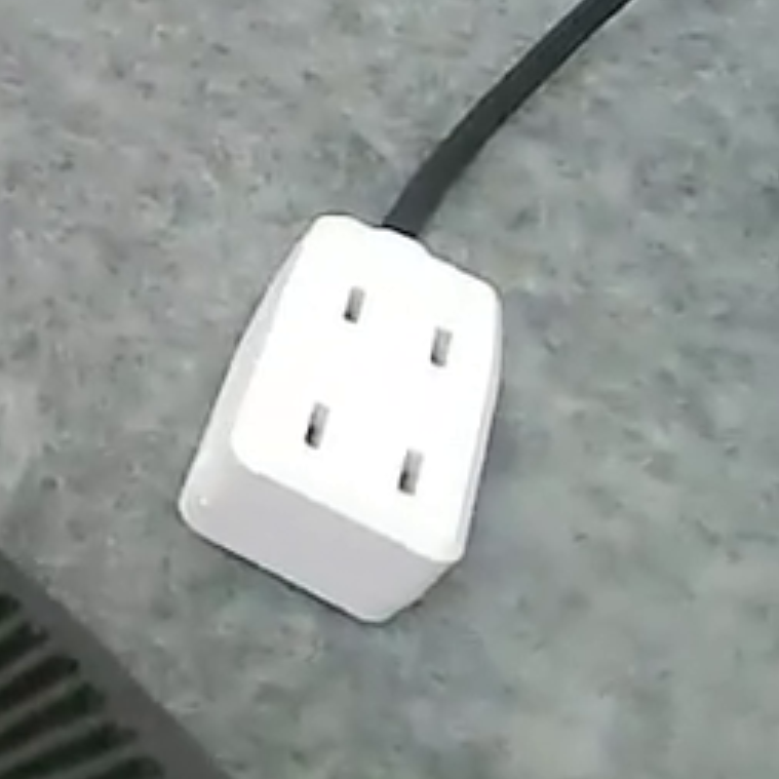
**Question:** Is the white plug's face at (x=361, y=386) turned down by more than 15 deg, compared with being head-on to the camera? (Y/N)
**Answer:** N

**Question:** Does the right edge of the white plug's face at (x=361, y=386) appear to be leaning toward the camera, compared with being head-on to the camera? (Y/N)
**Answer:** N

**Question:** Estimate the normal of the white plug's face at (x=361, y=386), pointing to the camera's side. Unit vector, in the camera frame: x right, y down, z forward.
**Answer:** (0.43, -0.53, -0.73)

